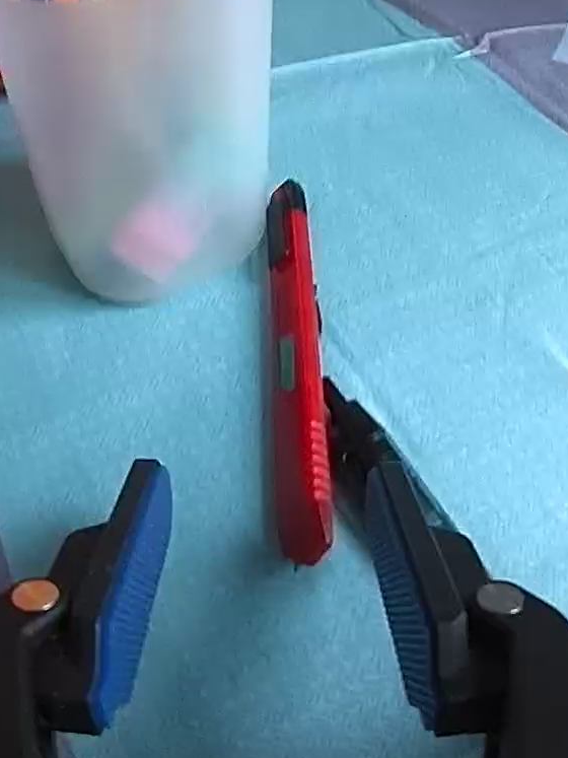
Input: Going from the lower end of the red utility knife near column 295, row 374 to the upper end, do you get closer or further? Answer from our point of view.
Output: Further.
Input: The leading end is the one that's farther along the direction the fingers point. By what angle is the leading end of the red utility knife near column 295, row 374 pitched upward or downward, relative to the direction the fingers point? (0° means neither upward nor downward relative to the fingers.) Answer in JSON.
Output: {"direction": "up", "degrees": 36}
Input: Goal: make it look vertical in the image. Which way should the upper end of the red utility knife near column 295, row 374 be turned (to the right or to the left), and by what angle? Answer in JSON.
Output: {"turn": "right", "degrees": 3}
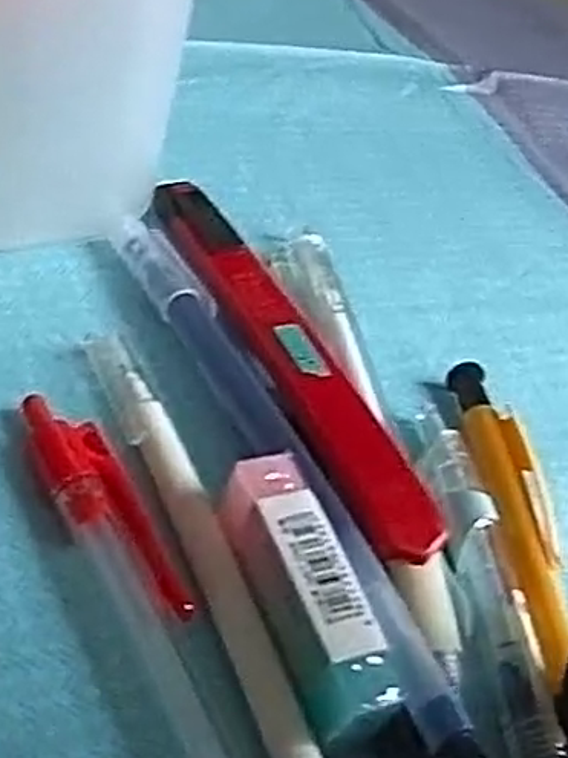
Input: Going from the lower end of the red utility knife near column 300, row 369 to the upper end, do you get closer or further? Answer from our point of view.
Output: Further.
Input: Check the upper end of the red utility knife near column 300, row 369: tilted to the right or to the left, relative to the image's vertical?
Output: Left.
